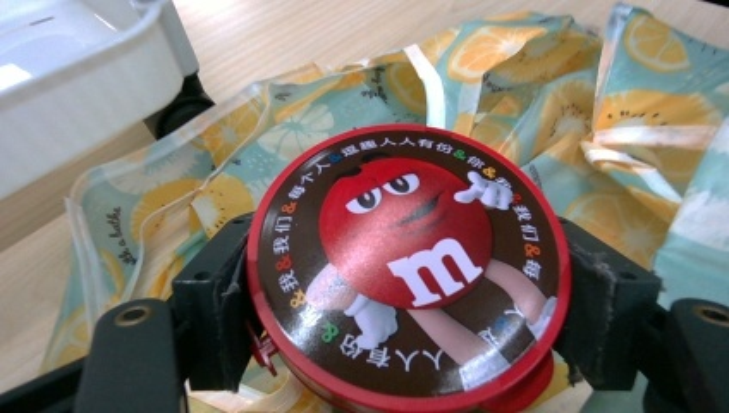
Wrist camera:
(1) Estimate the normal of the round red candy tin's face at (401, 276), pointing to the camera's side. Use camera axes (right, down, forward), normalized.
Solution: [-0.01, -0.58, -0.82]
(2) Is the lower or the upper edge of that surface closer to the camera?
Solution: Lower
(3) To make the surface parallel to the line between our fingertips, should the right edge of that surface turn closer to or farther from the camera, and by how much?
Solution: Turn it 1 deg farther from the camera
